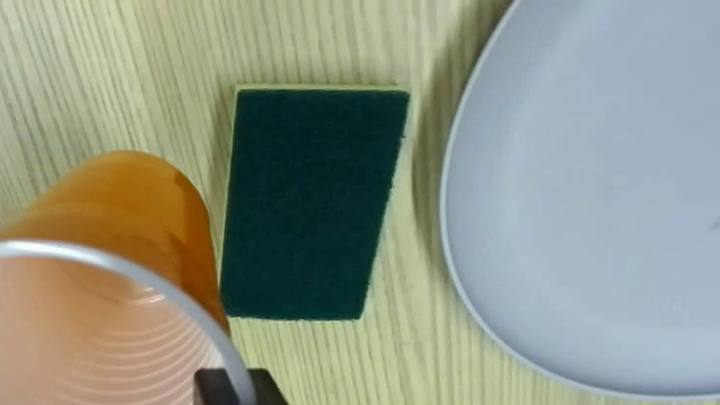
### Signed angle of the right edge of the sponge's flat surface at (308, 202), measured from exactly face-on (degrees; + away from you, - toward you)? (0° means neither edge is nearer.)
6

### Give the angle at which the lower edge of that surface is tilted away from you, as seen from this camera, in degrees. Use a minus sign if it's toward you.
21

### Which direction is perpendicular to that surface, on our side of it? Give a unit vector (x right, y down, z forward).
[0.16, 0.36, -0.92]

